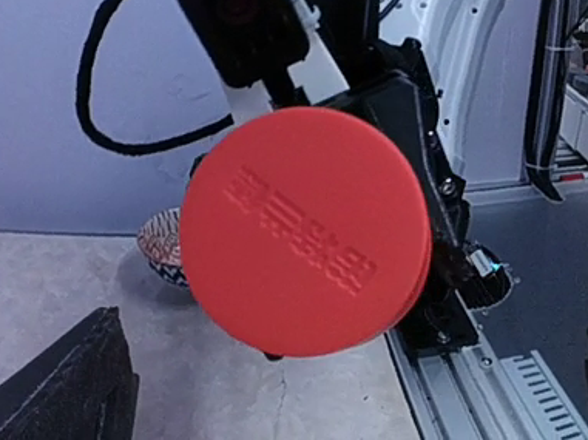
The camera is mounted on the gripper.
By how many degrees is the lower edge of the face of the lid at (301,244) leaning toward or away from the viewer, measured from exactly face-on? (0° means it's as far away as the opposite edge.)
1° toward.
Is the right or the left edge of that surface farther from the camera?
Left.
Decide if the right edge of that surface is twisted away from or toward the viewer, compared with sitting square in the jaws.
Toward.
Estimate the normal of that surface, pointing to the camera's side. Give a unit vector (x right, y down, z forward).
x=-0.26, y=-0.06, z=-0.96
